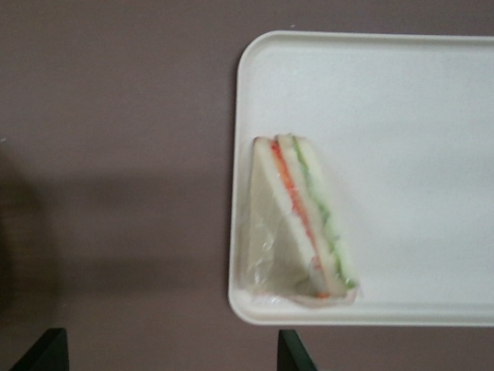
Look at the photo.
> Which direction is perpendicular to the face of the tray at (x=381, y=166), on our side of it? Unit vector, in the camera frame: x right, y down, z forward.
[0.13, 0.13, -0.98]
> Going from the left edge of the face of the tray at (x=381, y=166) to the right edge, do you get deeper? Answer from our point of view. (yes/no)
Yes.
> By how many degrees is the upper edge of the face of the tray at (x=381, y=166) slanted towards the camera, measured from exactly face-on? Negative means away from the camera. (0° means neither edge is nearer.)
6
